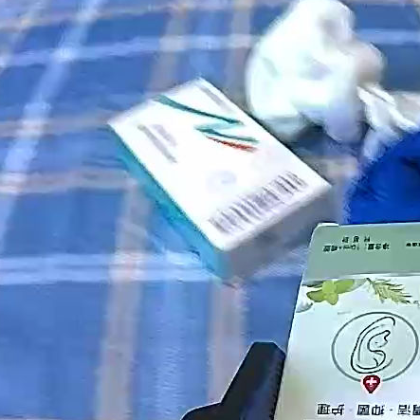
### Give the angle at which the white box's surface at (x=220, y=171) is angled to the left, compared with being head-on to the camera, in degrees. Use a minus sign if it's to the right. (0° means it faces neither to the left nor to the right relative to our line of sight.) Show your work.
Normal (right, down, forward): [-0.13, -0.67, -0.73]
Result: 9

